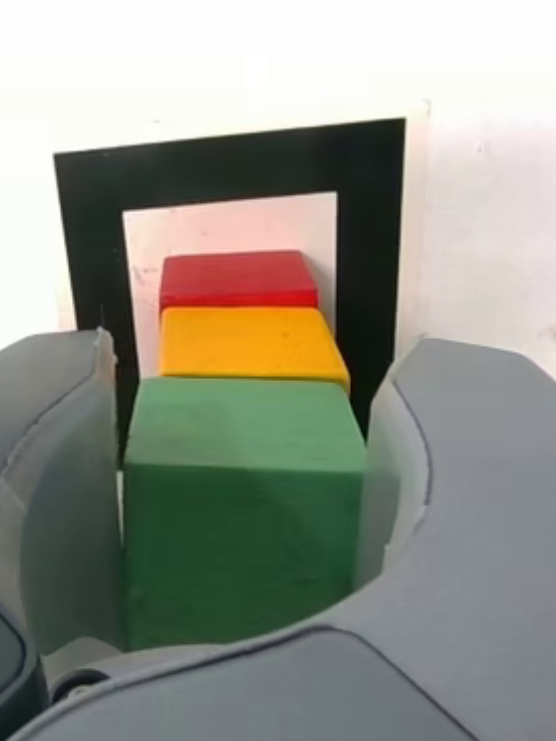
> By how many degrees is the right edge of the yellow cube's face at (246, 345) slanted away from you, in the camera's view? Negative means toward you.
1
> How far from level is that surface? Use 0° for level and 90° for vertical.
89 degrees
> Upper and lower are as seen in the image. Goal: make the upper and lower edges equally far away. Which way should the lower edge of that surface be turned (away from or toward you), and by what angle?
Turn it away from me by 69 degrees
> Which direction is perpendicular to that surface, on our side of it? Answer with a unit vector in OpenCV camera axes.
[0.03, -0.92, -0.39]
